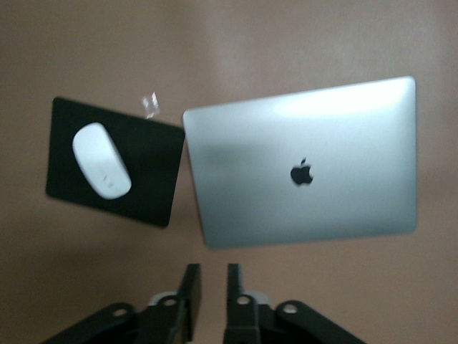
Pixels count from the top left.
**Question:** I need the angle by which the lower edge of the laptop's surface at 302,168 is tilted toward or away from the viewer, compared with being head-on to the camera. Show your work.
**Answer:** Normal (right, down, forward): [-0.11, 0.21, -0.97]
Result: 12° away from the viewer

